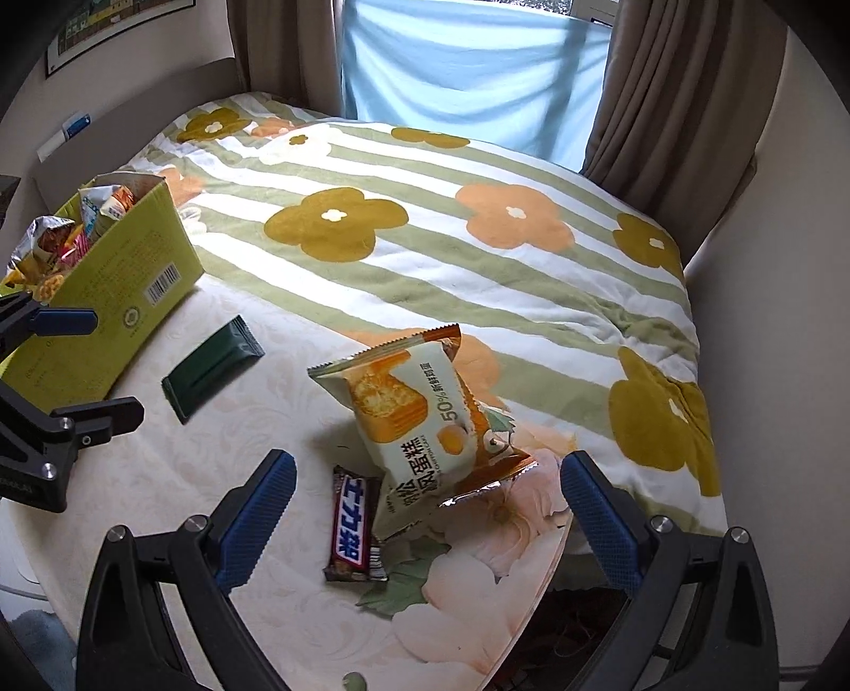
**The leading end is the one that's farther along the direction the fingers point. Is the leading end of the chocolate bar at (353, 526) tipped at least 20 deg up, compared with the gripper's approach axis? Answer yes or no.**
yes

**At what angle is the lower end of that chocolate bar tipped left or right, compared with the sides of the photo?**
left by 1 deg

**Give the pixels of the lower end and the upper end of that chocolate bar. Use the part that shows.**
(353, 586) and (355, 466)

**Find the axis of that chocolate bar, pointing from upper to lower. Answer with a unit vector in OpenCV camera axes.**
[0.03, 0.82, -0.57]

